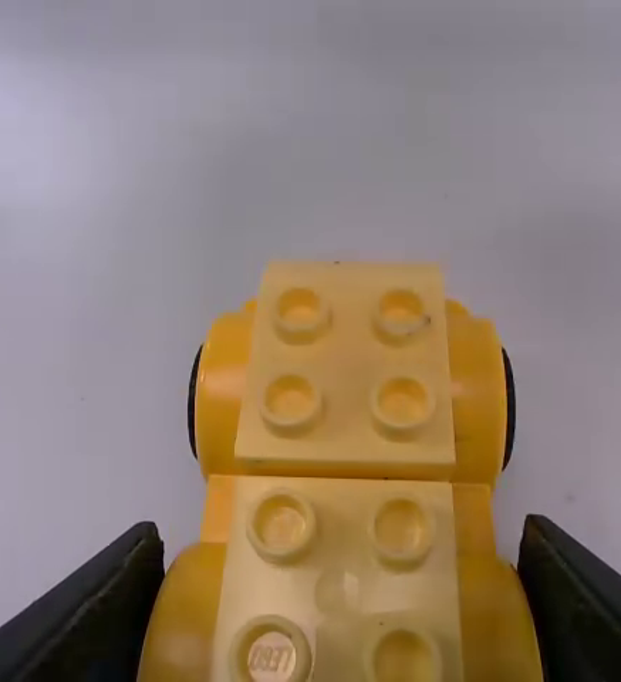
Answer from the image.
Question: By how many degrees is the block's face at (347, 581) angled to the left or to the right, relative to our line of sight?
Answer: Left by 1°.

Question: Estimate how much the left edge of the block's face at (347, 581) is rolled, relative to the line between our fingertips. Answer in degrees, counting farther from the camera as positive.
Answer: 1

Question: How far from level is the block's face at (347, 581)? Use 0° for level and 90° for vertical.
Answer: 2°.

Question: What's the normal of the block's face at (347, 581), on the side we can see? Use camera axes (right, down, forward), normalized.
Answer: x=-0.08, y=-0.52, z=-0.85

